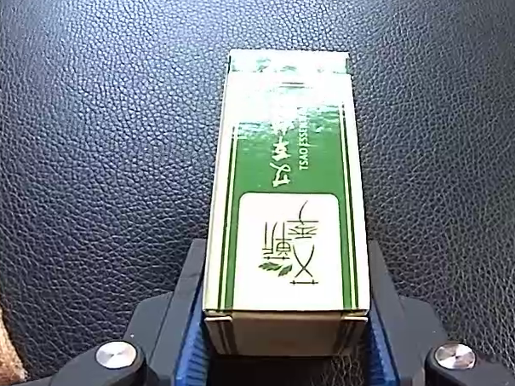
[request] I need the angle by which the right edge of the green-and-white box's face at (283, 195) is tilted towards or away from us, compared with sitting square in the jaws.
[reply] Towards us by 2°.
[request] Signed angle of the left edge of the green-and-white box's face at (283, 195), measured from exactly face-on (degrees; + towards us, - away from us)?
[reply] -1
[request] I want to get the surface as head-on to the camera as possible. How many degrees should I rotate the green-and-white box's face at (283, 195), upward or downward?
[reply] Turn it downward by 32°.
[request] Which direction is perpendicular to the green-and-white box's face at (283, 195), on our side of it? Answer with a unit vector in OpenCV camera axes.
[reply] [-0.06, -0.54, -0.84]
